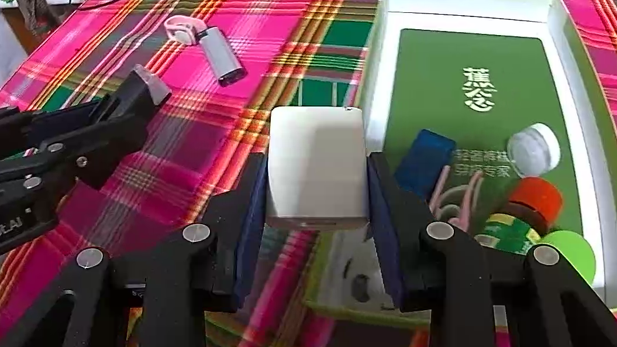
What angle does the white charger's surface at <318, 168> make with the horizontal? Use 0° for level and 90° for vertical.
18 degrees
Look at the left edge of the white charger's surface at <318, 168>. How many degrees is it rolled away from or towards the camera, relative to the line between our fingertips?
2 degrees away from the camera
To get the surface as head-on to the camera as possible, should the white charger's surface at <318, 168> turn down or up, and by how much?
turn it 16 degrees down
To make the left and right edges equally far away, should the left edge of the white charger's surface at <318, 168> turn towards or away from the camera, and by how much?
turn it 1 degree towards the camera
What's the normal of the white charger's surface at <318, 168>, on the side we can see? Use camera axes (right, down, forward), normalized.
x=-0.05, y=-0.27, z=-0.96
